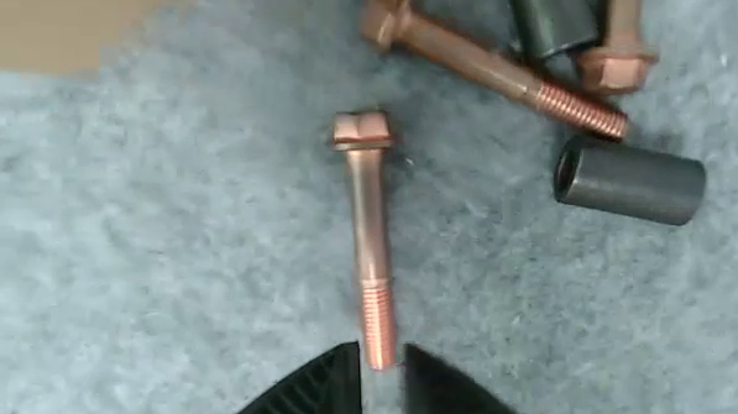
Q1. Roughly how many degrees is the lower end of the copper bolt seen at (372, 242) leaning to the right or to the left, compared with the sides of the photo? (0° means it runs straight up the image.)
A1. 4 degrees to the right

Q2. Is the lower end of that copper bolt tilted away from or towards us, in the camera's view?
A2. Away from us

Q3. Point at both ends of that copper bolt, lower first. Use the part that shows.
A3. (380, 370) and (363, 111)

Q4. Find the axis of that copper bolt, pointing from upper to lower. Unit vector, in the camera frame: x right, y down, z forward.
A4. x=0.06, y=0.98, z=0.20

